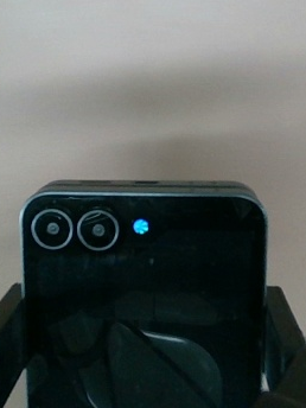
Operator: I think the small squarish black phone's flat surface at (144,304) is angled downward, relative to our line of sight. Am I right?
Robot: yes
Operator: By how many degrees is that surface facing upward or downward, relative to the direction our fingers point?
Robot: up by 2 deg
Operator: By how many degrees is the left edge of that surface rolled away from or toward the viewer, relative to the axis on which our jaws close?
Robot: away by 1 deg
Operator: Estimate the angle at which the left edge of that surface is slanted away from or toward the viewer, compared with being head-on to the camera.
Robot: away by 5 deg
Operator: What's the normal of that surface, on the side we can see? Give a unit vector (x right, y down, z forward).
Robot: [-0.07, 0.22, -0.97]
